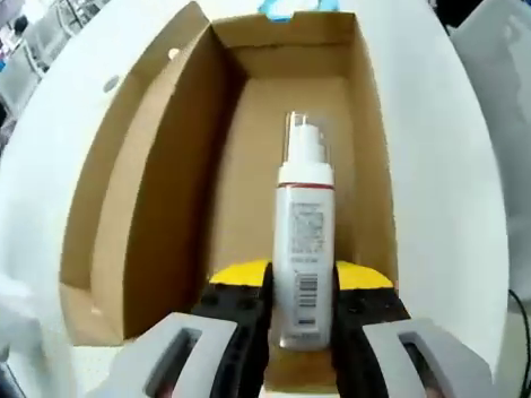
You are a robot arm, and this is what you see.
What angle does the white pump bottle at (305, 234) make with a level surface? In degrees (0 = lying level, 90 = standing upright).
5°
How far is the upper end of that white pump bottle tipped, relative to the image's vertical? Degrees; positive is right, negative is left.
1
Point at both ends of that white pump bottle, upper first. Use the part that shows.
(307, 114) and (303, 352)
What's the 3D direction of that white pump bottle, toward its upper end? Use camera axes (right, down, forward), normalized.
(0.06, -0.98, 0.20)
